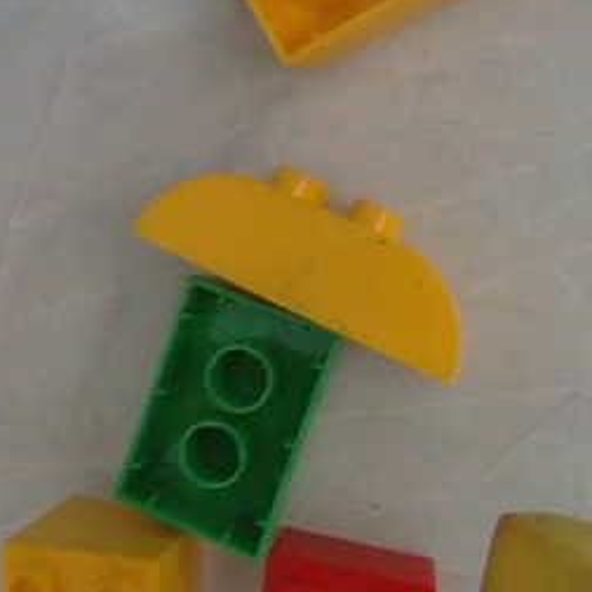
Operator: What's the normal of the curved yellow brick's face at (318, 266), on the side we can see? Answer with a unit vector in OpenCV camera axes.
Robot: x=-0.12, y=0.01, z=-0.99
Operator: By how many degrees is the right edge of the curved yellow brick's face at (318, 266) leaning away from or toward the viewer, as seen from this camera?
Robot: toward by 6 degrees
